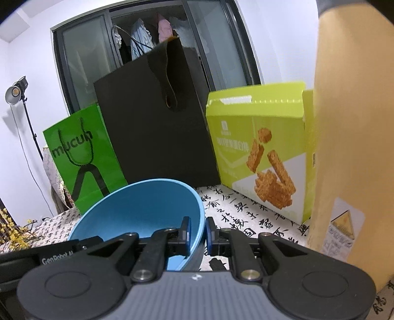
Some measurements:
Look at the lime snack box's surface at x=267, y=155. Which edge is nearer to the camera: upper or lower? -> Upper
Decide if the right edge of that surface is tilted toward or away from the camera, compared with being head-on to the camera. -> Toward
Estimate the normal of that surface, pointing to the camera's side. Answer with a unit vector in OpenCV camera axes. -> (-0.85, 0.35, -0.39)
